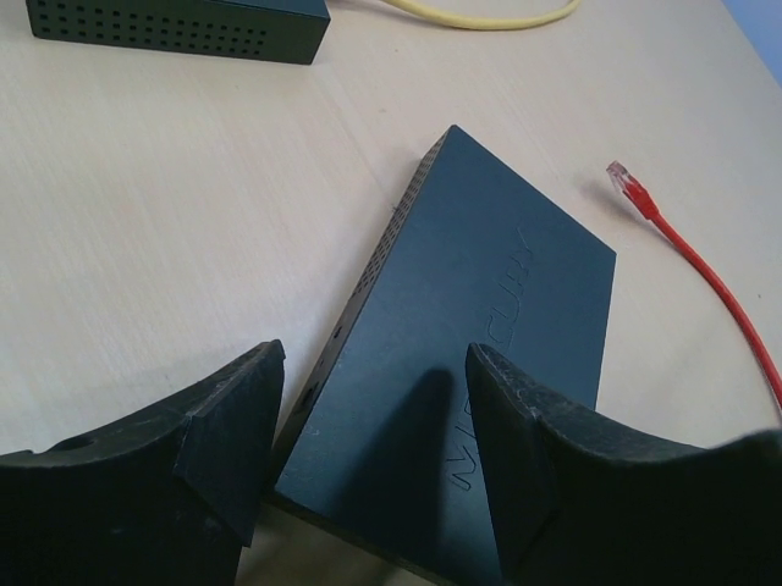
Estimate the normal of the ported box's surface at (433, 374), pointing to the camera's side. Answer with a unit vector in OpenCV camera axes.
[0.47, -0.34, -0.81]
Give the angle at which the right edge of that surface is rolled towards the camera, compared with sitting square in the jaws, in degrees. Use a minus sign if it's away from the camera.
-29
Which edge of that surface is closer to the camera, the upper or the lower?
The lower edge
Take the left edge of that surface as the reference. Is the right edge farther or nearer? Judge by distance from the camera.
Farther
